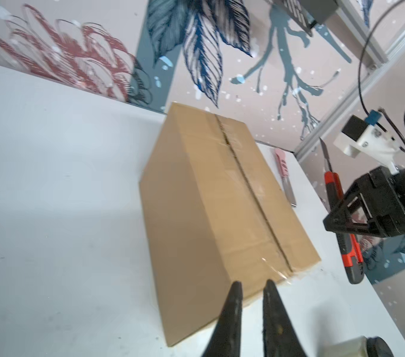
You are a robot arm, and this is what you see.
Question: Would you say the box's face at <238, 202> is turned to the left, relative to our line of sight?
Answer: No

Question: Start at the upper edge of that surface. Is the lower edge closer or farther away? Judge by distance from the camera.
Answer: Closer

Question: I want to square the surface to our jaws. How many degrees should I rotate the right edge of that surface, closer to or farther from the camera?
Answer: Turn it 31° closer to the camera

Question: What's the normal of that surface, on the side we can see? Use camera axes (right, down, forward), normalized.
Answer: [0.37, -0.62, -0.70]

